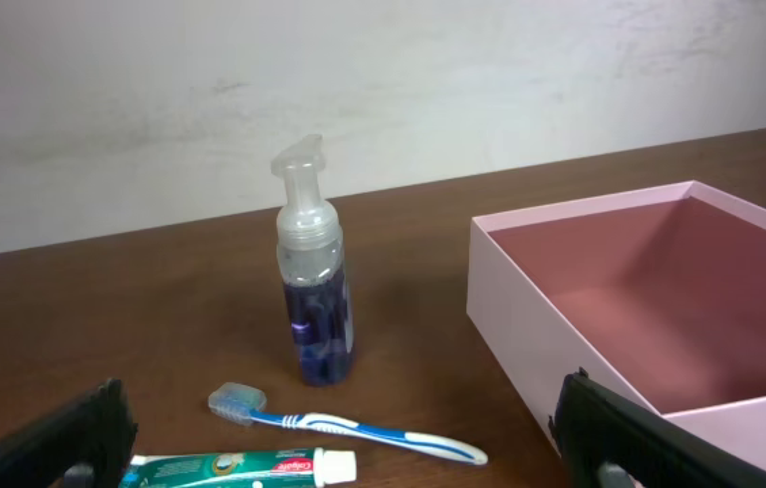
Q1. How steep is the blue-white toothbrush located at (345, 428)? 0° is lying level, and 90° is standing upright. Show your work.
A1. Ends: right (487, 455); left (208, 401)
Axis, left to right (right, down, forward): (0.97, 0.06, -0.22)
Up: (-0.06, -0.87, -0.50)
Result: 0°

